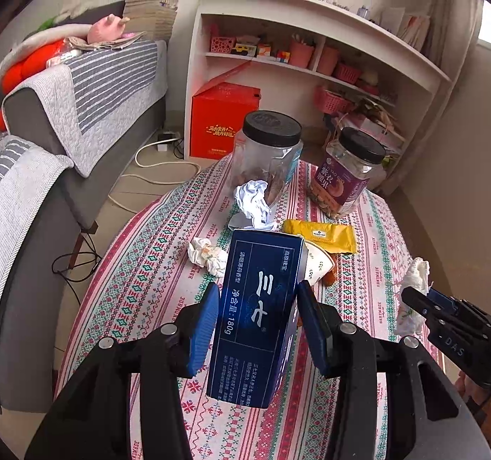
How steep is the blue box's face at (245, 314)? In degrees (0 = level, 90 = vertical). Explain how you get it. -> Normal (right, down, forward): x=-0.20, y=-0.25, z=-0.95
Up: x=0.16, y=-0.61, z=-0.77
Result: 31 degrees
